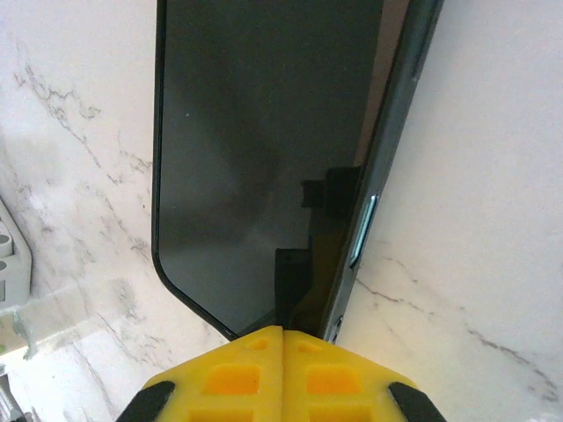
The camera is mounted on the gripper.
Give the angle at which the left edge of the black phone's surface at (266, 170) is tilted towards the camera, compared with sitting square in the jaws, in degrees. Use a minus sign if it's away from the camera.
-36

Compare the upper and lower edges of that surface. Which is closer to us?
Upper

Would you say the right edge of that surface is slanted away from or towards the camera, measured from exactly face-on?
Towards

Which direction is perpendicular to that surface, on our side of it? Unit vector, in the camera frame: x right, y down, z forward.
x=-0.60, y=0.21, z=-0.77

